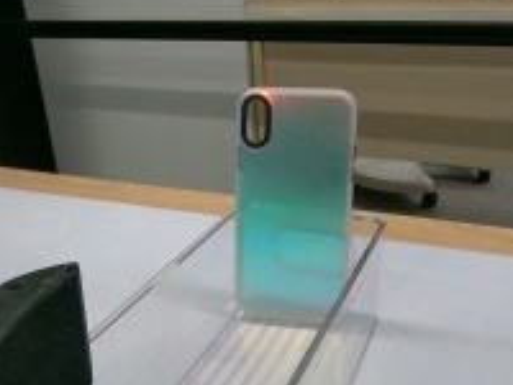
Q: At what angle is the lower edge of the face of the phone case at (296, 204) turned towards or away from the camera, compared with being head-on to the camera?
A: 10° away.
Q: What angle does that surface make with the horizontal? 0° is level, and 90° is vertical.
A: 77°.
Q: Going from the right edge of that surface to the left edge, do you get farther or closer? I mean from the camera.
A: Farther.
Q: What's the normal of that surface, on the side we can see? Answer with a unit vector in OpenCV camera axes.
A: [-0.32, 0.16, -0.94]
